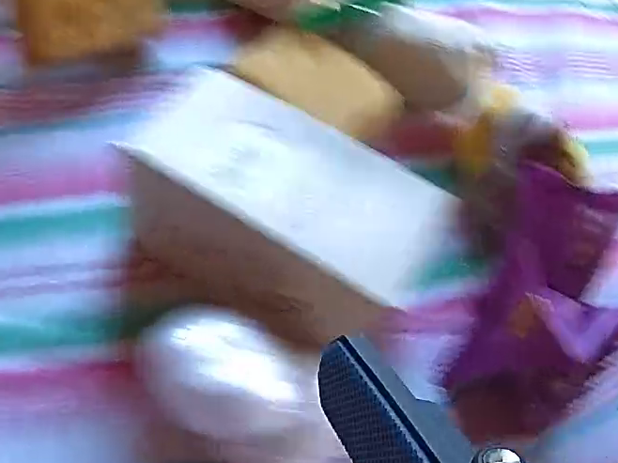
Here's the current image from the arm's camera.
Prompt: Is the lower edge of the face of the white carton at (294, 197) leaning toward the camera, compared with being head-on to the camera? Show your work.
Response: Normal (right, down, forward): (0.26, -0.51, -0.82)
Result: yes

